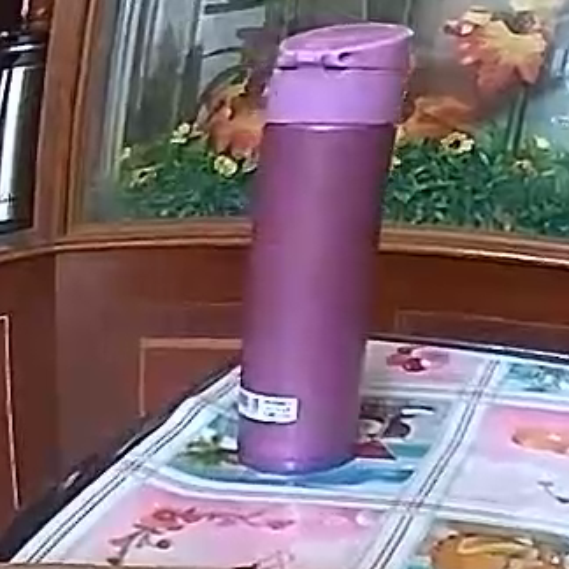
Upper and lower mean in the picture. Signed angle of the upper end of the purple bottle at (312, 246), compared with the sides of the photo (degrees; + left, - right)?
-7
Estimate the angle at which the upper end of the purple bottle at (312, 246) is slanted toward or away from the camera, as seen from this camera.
Toward by 9°
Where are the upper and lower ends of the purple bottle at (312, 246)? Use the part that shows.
(348, 23) and (293, 473)
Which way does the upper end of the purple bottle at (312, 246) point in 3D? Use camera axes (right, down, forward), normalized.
[0.04, -0.98, -0.18]
